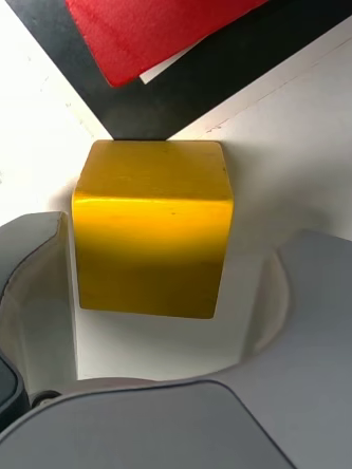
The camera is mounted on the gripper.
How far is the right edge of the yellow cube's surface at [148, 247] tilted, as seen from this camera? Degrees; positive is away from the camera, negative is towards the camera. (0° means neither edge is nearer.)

-5

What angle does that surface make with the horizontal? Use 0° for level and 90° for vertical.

4°

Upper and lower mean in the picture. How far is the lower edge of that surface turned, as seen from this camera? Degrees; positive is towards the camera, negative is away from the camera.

-30

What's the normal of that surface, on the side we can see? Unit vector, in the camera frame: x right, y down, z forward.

x=-0.02, y=0.48, z=-0.88

